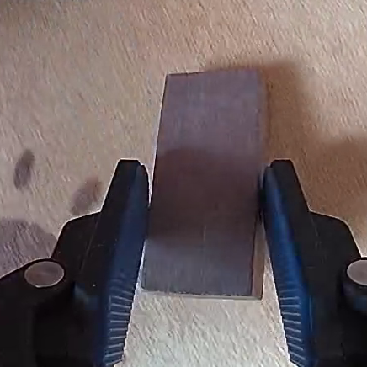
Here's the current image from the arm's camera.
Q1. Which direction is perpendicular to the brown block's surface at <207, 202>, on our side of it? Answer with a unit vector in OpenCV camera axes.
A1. x=-0.15, y=-0.12, z=-0.98

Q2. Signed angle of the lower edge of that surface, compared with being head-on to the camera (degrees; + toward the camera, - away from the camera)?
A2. 5

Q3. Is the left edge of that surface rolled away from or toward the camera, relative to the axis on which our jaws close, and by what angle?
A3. Away from the camera by 6 degrees

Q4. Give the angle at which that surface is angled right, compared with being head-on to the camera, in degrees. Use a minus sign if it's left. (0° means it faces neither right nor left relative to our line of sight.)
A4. -6

